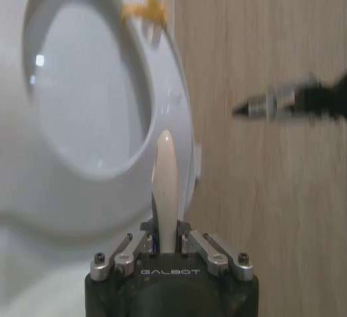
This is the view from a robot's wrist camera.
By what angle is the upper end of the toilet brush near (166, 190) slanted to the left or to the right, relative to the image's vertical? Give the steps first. Ends: upper (165, 130); lower (167, 253)
Result: 1 degree left
